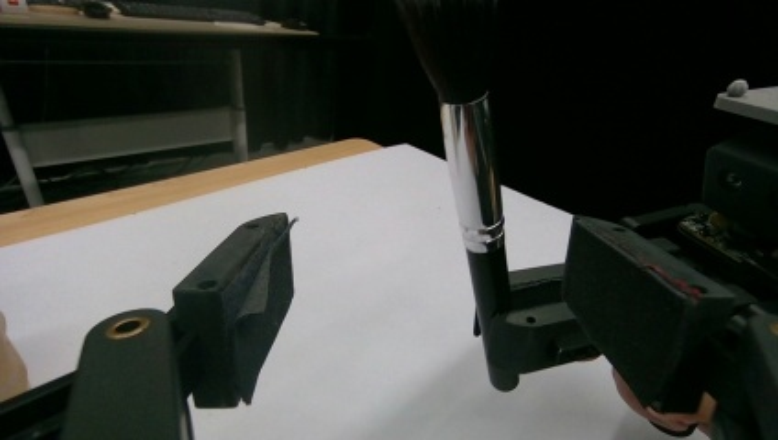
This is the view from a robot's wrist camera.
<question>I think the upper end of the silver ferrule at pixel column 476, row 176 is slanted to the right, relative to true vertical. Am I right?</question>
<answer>no</answer>
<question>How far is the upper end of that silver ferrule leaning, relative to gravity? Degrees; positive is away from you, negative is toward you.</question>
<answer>-6</answer>
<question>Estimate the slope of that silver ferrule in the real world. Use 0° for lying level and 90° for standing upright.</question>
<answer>70 degrees</answer>
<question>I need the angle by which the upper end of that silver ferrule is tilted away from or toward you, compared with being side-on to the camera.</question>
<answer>27 degrees toward me</answer>
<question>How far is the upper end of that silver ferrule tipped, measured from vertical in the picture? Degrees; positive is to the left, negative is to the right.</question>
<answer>8</answer>
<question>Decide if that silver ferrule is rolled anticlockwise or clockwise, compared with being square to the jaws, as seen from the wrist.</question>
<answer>anticlockwise</answer>
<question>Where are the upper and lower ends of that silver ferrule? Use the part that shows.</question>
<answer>column 465, row 98 and column 486, row 252</answer>
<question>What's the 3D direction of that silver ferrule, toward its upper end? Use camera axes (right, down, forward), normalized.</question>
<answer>[-0.23, -0.84, -0.49]</answer>
